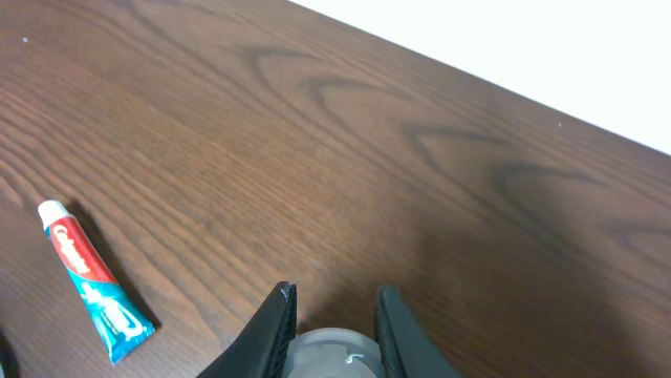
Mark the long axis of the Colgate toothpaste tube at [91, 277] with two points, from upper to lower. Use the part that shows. [47, 200] and [133, 351]
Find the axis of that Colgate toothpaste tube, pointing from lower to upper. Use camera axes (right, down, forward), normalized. [-0.64, -0.73, 0.24]
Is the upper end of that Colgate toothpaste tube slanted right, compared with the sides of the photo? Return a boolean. false
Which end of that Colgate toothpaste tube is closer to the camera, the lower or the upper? lower
